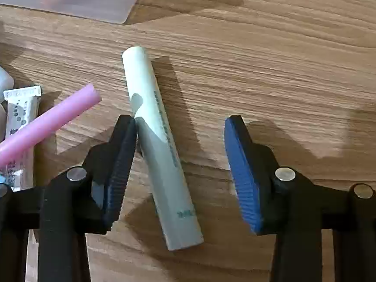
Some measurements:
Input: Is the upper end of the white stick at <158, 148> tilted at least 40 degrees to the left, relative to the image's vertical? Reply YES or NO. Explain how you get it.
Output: Ends: upper <133, 46>; lower <188, 246>
Result: NO
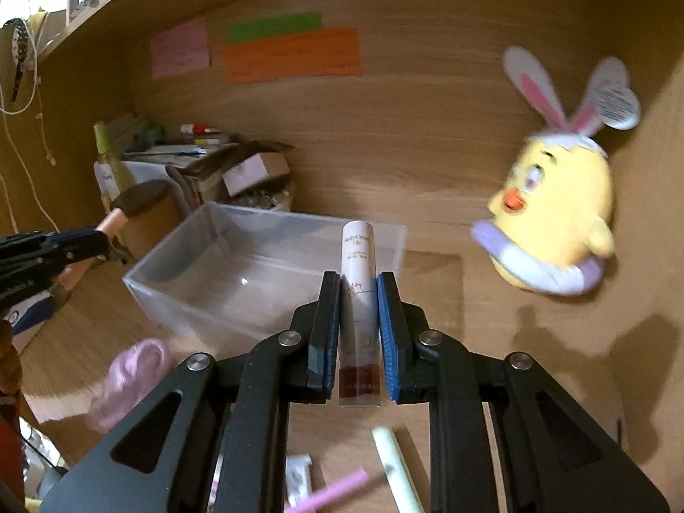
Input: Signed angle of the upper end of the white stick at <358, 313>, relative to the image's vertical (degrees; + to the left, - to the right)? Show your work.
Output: Ends: upper <358, 221>; lower <358, 405>
Result: 0
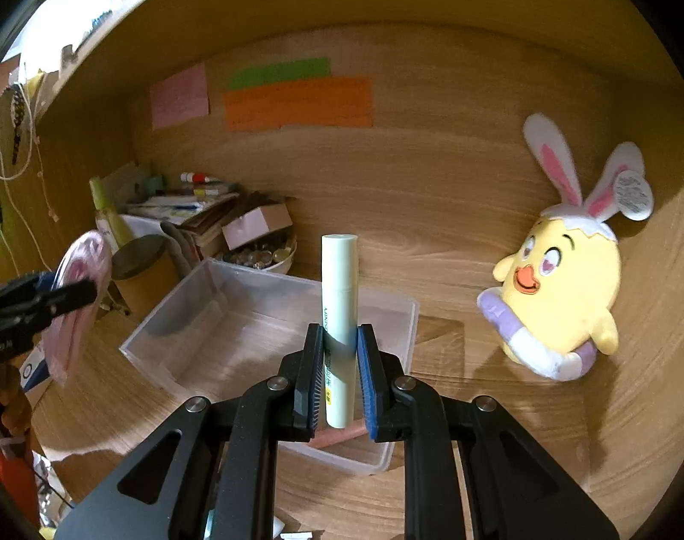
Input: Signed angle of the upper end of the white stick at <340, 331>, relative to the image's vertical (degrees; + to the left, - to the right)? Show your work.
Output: Ends: upper <340, 234>; lower <340, 428>
Result: 0
